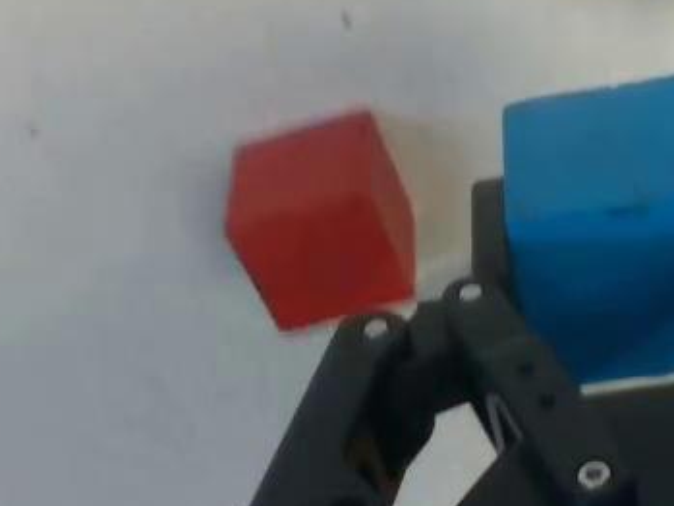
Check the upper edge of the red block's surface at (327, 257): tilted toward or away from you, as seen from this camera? Toward.
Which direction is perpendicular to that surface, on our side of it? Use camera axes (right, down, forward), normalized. [-0.04, 0.61, -0.79]
